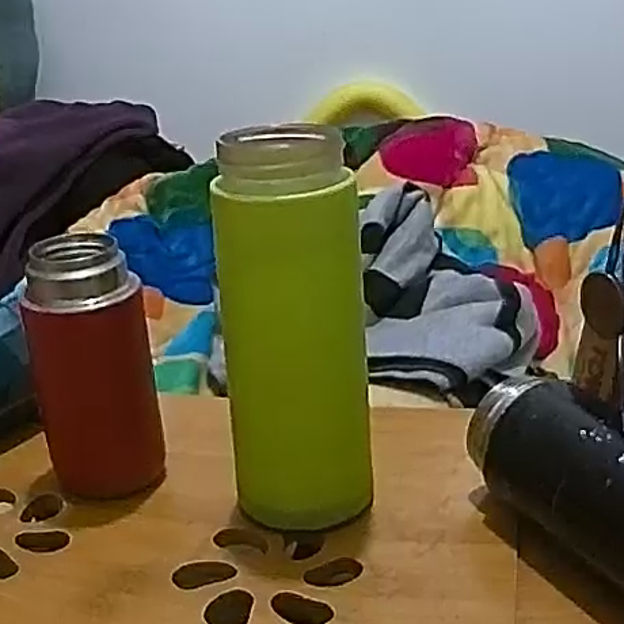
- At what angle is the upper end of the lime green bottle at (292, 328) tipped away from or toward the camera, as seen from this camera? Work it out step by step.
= Ends: upper (277, 125); lower (307, 530)
Axis, lower to upper (right, down, forward): x=-0.06, y=-0.93, z=-0.37
Result: 24 deg toward.
